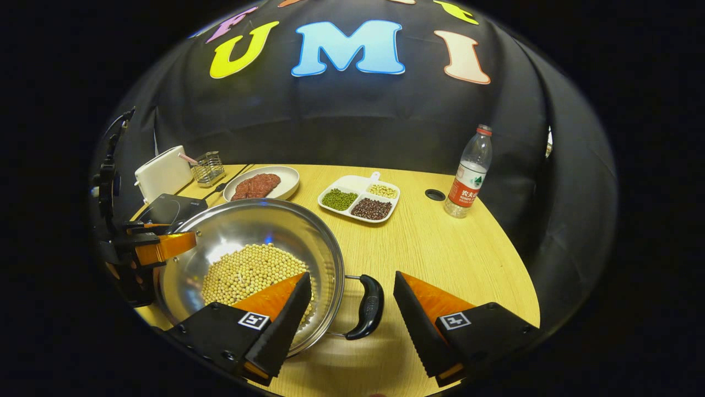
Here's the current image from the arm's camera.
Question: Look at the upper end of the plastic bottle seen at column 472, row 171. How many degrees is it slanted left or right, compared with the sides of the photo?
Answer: 19° right

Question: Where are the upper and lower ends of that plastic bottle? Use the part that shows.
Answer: column 484, row 125 and column 453, row 216

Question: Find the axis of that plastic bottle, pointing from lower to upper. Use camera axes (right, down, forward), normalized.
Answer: (0.13, -0.89, -0.44)

